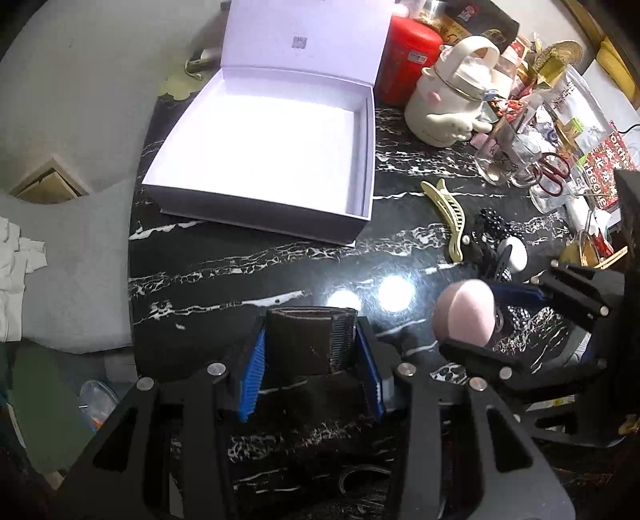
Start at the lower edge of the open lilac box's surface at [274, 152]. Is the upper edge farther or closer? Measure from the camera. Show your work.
Normal (right, down, forward): (0.14, -0.29, -0.95)
Result: Farther

